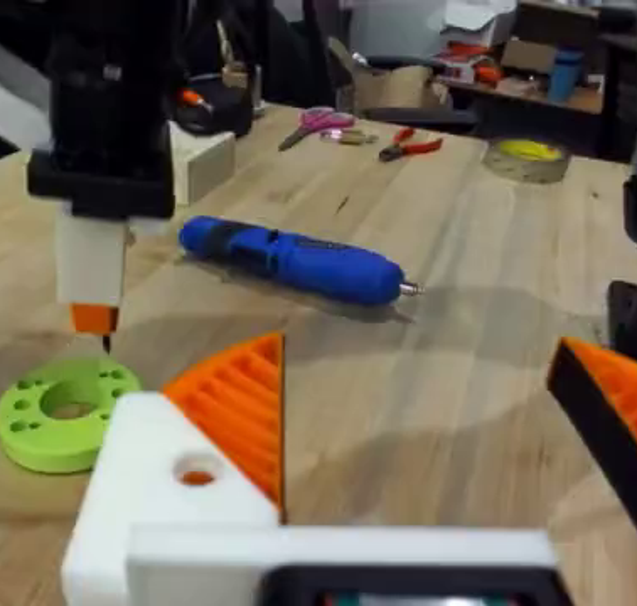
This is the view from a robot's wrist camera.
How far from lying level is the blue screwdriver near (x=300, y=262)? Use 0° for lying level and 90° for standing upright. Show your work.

Ends: right (x=421, y=293); left (x=180, y=231)
Axis, left to right (right, down, forward): [0.92, 0.26, -0.30]
Up: [0.09, -0.84, -0.54]
Result: 2°

